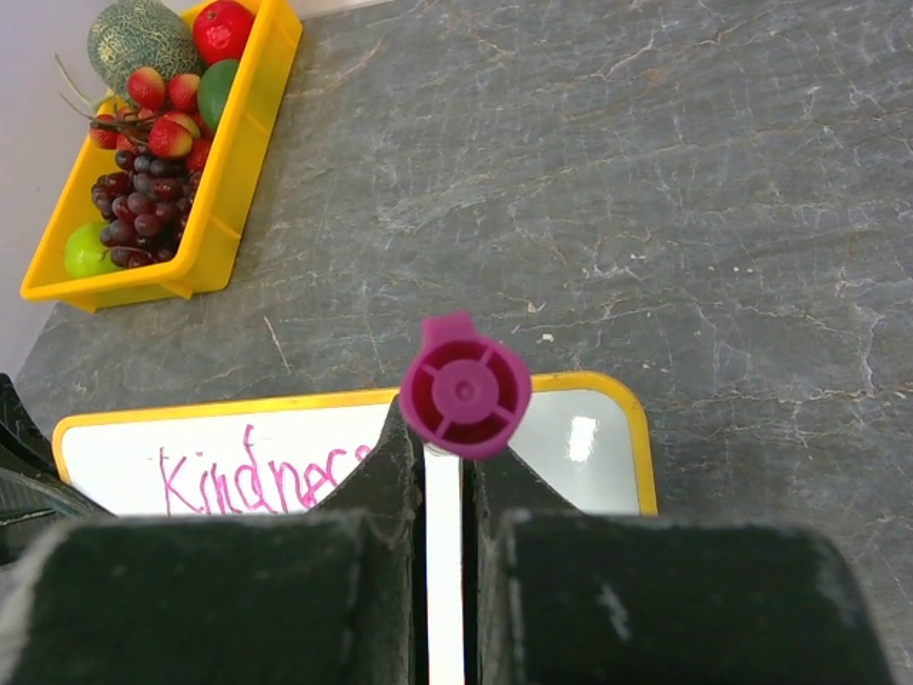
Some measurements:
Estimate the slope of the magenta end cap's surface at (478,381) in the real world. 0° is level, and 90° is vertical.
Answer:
33°.
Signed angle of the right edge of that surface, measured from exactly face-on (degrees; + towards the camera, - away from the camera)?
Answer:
2
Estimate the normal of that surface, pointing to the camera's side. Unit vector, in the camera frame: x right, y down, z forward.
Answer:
(-0.08, 0.04, -1.00)
